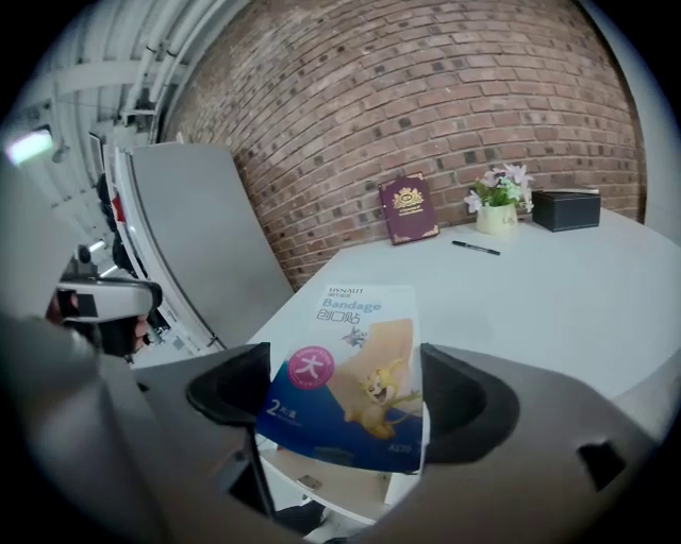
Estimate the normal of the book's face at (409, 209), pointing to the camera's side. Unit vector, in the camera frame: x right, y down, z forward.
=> (-0.43, 0.08, -0.90)
